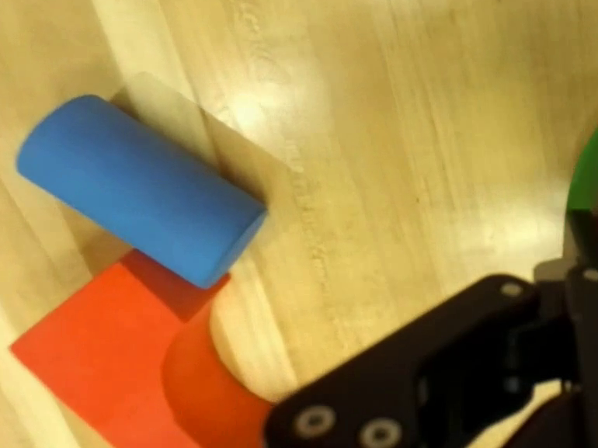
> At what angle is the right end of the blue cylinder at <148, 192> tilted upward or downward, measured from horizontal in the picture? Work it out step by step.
Ends: right <241, 252>; left <39, 123>
Result: down by 33°
